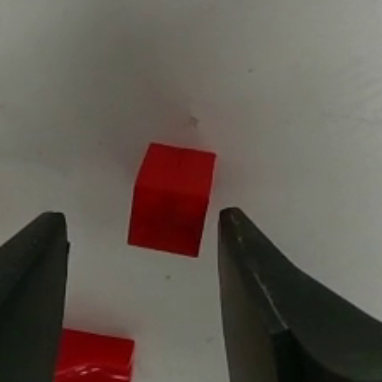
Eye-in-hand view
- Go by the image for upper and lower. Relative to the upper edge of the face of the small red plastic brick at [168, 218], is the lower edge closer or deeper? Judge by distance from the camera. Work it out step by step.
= Normal (right, down, forward): [-0.11, 0.48, -0.87]
Result: Deeper.
